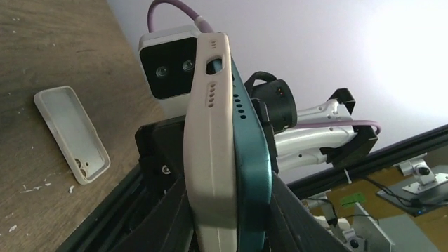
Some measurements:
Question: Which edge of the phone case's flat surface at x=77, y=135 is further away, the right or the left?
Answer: Right.

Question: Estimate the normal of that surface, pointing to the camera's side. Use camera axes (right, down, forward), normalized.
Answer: (0.92, -0.34, -0.22)

